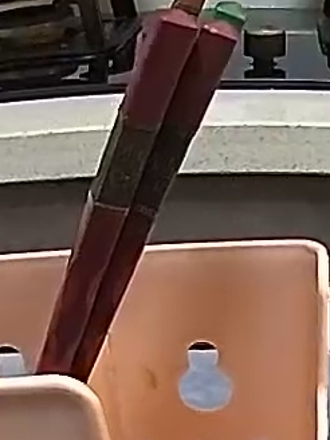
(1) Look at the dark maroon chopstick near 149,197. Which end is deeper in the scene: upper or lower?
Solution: Lower
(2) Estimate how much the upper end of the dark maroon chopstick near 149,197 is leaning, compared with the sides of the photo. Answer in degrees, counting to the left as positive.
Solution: -23
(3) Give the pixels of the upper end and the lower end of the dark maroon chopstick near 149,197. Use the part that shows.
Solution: 228,22 and 76,377
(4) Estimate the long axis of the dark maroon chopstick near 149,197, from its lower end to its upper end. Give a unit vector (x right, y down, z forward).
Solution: [0.35, -0.82, -0.44]
